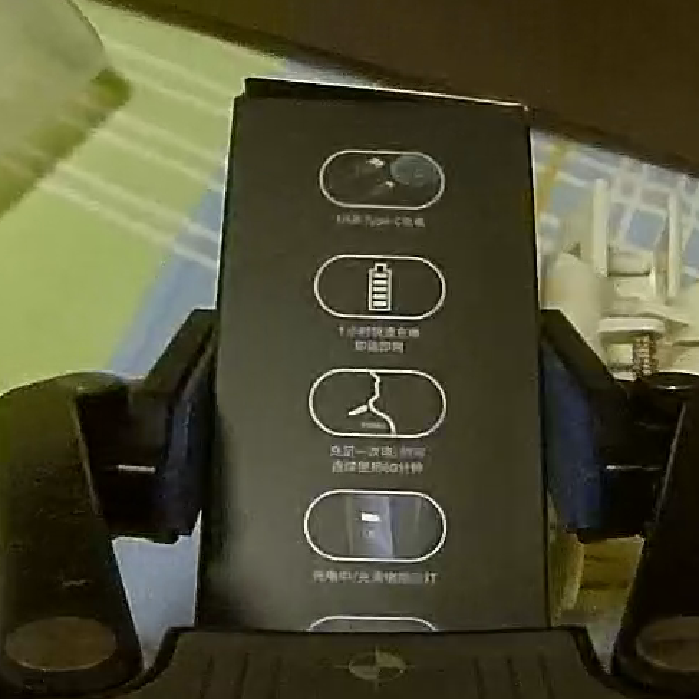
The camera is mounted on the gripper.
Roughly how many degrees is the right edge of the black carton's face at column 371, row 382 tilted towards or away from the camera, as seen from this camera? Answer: Away by 3 degrees
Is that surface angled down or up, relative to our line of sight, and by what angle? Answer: Up by 18 degrees
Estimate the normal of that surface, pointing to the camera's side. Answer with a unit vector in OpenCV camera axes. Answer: [0.03, -0.33, -0.94]
